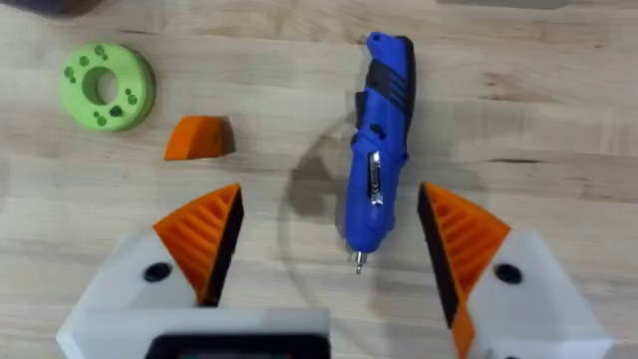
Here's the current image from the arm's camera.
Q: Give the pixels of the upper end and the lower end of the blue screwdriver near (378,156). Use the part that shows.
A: (398,34) and (359,274)
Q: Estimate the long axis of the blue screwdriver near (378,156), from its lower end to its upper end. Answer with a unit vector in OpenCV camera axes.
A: [0.15, -0.99, -0.05]
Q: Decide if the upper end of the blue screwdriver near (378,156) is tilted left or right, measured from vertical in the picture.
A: Right.
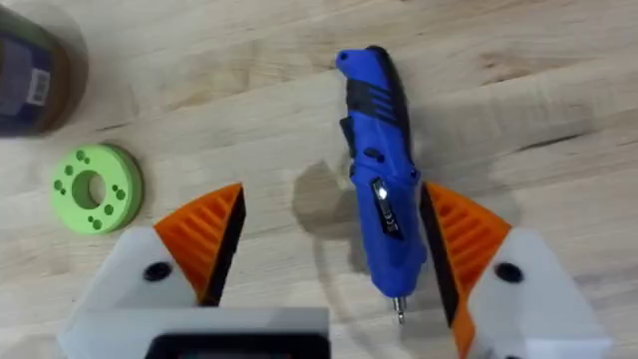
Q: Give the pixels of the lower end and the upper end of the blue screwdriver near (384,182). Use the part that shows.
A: (402,323) and (367,45)
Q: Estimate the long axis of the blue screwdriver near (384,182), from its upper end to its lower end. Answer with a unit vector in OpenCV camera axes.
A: [0.11, 0.99, -0.06]
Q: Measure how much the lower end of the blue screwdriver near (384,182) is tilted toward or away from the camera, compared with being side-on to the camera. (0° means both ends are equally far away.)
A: 2° toward the camera.
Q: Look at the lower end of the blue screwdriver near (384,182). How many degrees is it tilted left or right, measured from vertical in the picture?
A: 7° right.
